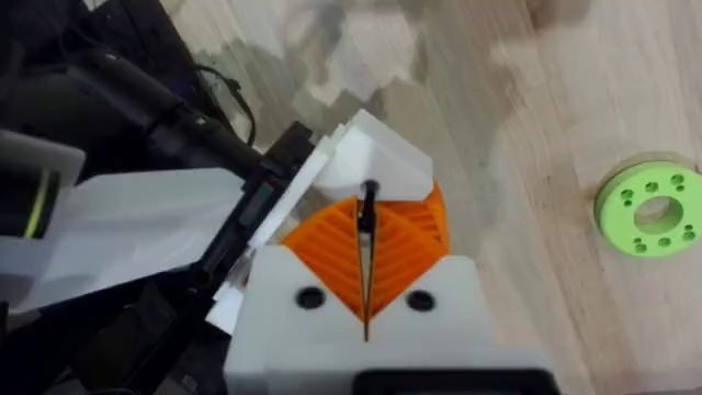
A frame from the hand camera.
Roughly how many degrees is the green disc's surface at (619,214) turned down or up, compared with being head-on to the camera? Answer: Down by 27°
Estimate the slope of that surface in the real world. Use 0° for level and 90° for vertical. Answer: 1°
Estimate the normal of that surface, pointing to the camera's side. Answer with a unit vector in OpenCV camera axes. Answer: x=-0.18, y=0.40, z=-0.90
